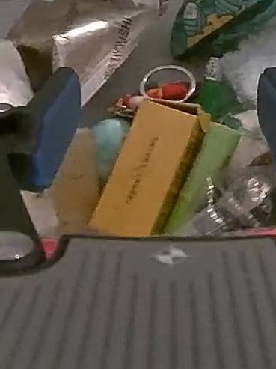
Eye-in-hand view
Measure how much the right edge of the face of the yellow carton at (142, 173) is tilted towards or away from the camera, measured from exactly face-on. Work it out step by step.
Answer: Normal (right, down, forward): (-0.32, -0.14, -0.94)
Result: Towards by 18°
